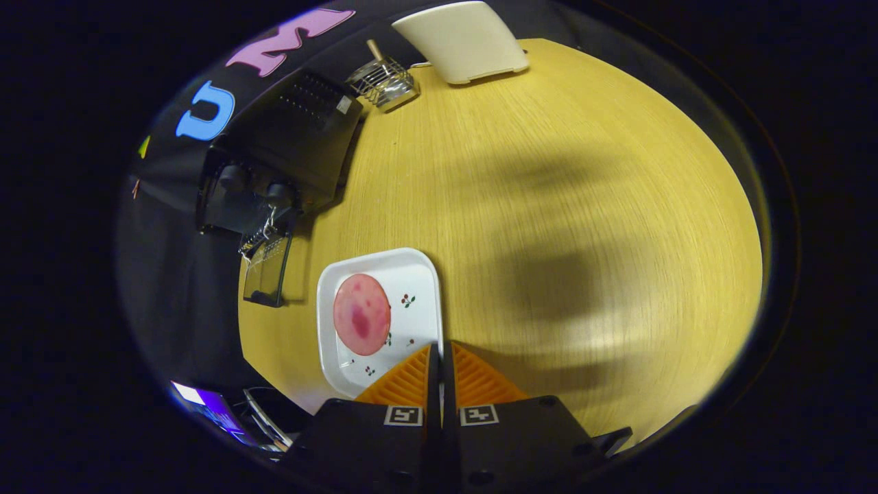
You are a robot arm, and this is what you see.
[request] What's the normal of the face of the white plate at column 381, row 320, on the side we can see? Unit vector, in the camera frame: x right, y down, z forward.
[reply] x=-0.45, y=-0.24, z=-0.86
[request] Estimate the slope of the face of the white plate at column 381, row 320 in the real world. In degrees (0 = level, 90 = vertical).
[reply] 3°
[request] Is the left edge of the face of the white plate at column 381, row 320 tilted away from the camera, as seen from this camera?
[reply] yes
